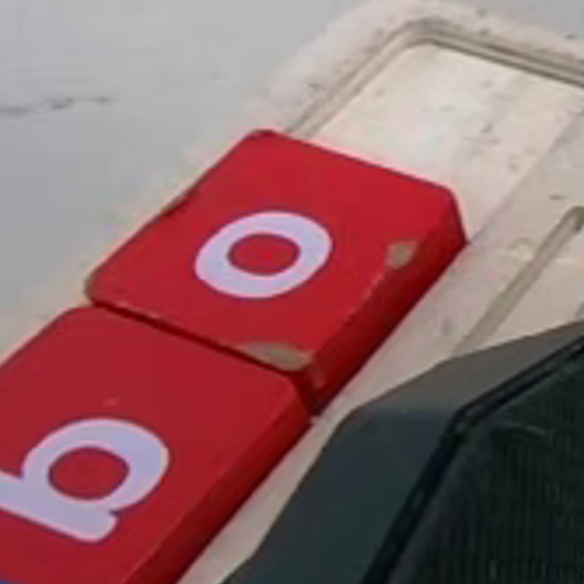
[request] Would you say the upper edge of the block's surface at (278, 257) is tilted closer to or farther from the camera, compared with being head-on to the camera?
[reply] farther from the camera
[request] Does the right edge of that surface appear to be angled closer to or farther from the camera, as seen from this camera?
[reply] closer to the camera
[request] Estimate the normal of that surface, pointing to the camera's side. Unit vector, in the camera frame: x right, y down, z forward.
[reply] [-0.22, -0.68, -0.70]
